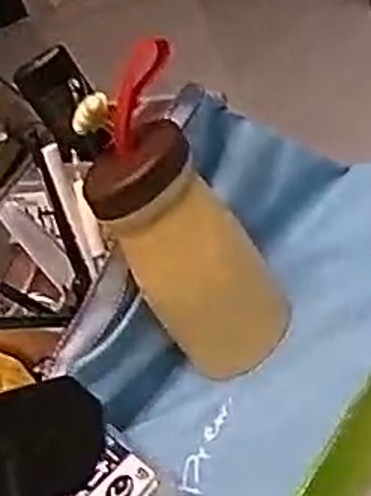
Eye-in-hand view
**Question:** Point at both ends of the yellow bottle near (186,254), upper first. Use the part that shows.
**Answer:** (119,142) and (258,363)

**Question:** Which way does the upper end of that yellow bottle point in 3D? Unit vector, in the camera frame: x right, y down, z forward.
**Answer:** [-0.51, -0.74, -0.45]

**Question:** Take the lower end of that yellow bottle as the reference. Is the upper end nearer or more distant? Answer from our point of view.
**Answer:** nearer

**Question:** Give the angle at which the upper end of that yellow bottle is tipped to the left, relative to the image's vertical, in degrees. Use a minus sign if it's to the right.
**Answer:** 32

